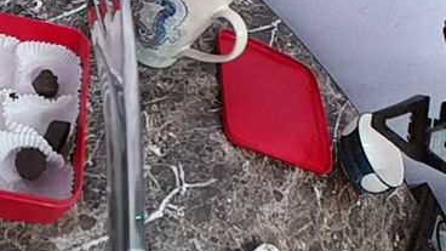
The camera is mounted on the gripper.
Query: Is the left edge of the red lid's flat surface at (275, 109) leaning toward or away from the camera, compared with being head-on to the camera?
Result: Toward
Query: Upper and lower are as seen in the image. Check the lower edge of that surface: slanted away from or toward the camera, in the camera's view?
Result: Toward
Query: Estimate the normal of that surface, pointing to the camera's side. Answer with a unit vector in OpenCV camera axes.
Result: [0.55, -0.47, -0.69]
